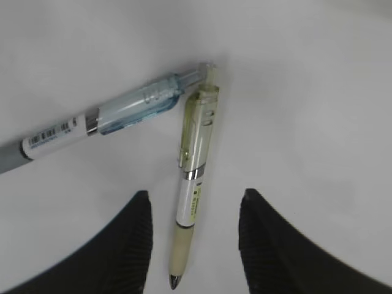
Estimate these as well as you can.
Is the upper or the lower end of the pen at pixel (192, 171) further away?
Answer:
lower
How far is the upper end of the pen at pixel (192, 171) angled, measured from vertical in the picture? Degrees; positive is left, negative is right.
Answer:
-8
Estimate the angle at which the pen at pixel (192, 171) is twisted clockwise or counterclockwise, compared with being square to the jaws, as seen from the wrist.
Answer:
7° clockwise
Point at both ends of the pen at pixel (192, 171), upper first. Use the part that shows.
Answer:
(207, 63) and (175, 289)
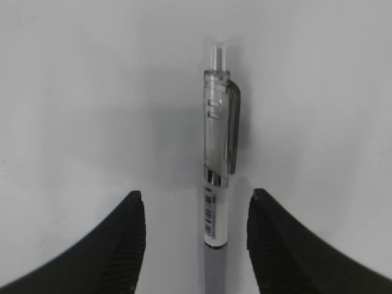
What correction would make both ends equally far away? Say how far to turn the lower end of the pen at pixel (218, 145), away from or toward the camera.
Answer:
turn it 16° toward the camera
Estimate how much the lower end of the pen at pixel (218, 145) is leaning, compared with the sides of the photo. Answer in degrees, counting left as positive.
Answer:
2
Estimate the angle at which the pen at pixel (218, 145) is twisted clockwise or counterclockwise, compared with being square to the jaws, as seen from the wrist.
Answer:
1° clockwise
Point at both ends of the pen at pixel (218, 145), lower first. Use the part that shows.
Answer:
(215, 249) and (222, 44)
